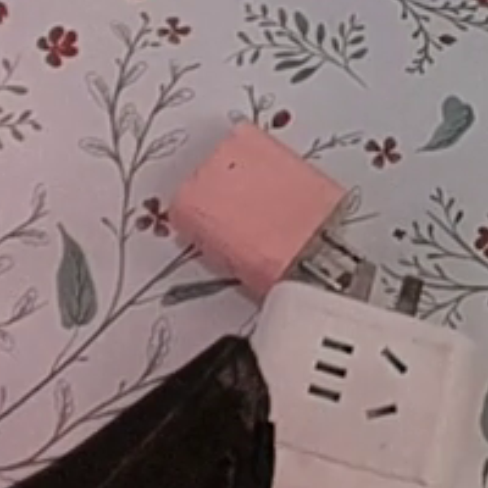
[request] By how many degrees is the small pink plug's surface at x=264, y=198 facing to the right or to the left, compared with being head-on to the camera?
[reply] 0°.
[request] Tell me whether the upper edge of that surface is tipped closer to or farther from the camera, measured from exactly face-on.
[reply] Farther from the camera.
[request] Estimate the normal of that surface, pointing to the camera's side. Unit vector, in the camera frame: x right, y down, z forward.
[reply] (-0.03, -0.37, -0.93)
